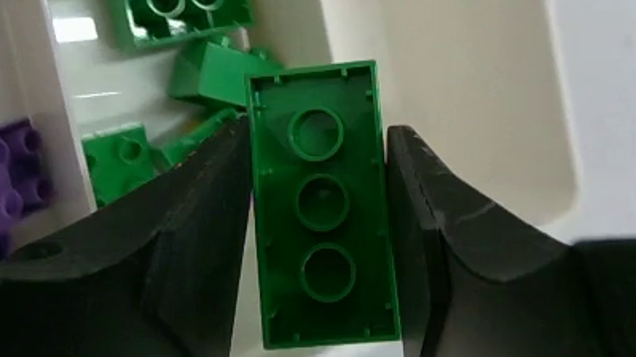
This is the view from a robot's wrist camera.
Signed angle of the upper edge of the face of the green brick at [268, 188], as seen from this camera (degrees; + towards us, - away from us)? -2
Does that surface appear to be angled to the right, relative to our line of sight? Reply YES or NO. NO
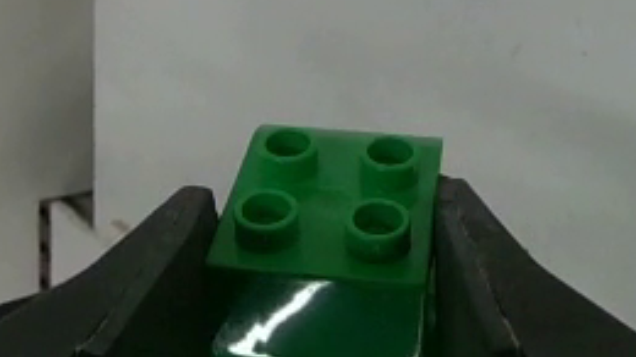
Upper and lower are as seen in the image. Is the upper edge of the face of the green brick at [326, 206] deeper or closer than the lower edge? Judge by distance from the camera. Deeper.
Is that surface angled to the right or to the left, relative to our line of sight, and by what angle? 2 degrees to the left.
